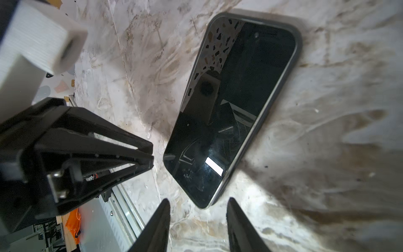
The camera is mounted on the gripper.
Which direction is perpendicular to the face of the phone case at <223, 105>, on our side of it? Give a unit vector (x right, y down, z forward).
[-0.59, 0.01, -0.80]
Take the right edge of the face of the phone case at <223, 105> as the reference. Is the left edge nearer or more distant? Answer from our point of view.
more distant
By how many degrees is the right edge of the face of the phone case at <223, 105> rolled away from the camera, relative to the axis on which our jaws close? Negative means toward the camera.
-38
